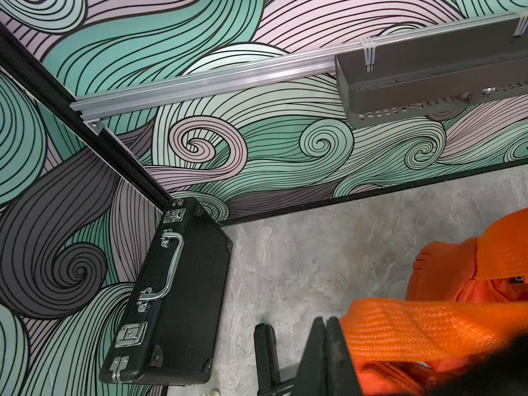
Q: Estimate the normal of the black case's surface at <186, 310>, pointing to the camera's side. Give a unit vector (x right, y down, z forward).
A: x=0.96, y=-0.10, z=-0.26
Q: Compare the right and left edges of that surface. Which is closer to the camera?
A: The left edge
